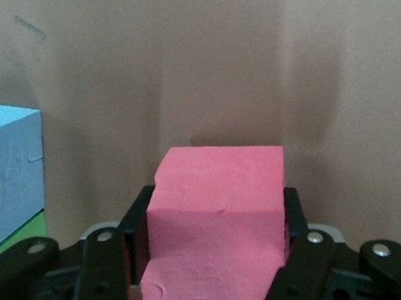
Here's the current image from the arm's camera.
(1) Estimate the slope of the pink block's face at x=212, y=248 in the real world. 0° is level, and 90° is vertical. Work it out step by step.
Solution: Normal (right, down, forward): (-0.13, 0.32, -0.94)
Up: (-0.20, 0.35, -0.91)
Result: 5 deg
